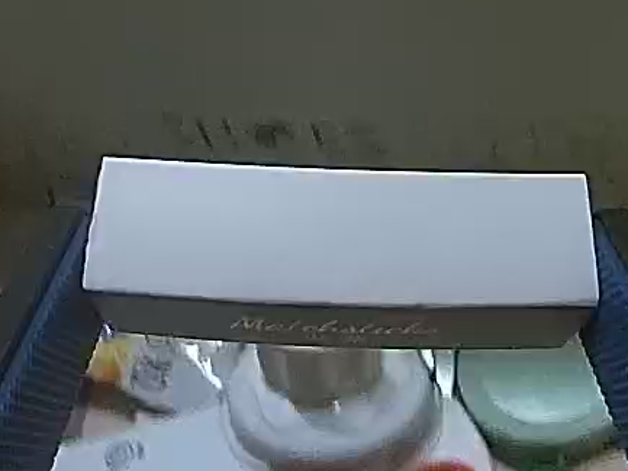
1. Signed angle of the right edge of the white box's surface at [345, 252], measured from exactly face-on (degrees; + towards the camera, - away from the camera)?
-3
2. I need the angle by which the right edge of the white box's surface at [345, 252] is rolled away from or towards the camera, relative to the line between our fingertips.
Away by 2°.
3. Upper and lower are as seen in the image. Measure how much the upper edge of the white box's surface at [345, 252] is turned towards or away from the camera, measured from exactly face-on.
Away by 24°.
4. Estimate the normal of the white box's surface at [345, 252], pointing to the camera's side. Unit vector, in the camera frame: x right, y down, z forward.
[0.02, -0.42, -0.91]
